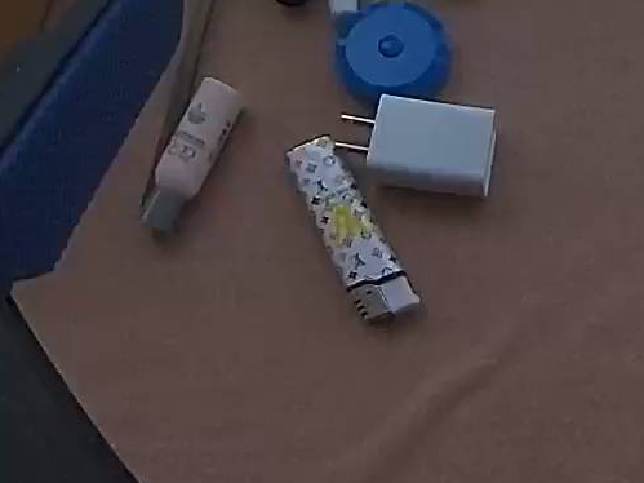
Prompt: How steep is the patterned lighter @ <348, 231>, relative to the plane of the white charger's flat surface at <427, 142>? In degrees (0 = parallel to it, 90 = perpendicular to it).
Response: 3 degrees

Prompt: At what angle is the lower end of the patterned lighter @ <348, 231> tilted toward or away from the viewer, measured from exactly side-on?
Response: toward the viewer by 18 degrees

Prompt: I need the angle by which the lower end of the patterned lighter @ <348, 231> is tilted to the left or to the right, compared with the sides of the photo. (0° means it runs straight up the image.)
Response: to the right by 27 degrees

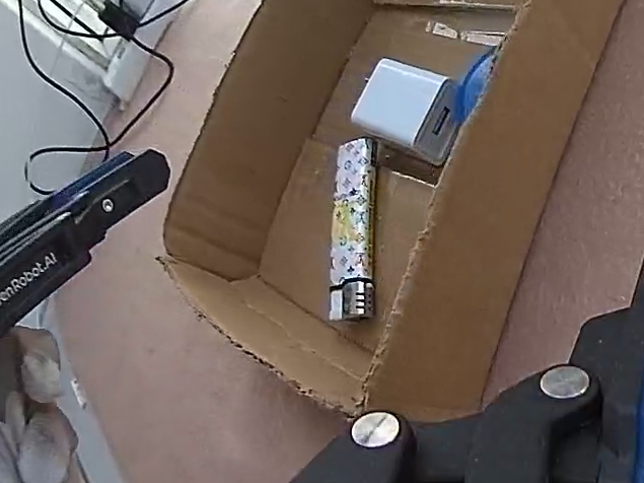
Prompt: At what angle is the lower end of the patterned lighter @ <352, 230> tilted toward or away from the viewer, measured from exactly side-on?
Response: toward the viewer by 17 degrees

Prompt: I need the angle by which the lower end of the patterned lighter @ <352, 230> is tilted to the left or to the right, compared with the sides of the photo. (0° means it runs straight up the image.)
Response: to the left by 3 degrees

